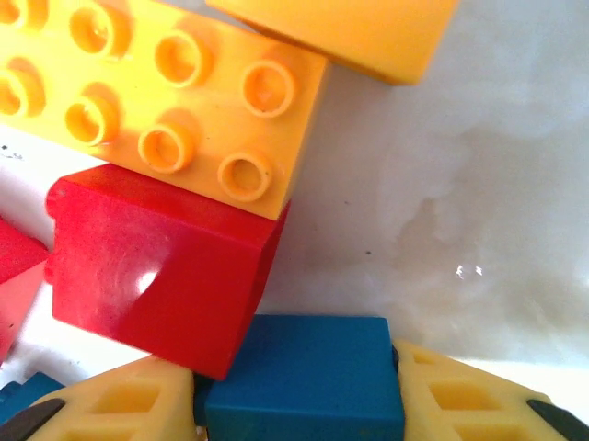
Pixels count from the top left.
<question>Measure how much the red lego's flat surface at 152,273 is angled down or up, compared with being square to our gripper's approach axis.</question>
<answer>6 deg up</answer>
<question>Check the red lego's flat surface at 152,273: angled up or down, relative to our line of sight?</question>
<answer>down</answer>
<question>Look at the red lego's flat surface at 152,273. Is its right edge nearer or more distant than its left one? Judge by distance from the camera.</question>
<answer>nearer</answer>
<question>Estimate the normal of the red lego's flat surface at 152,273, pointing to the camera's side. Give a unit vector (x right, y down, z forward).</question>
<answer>x=-0.15, y=0.32, z=-0.94</answer>
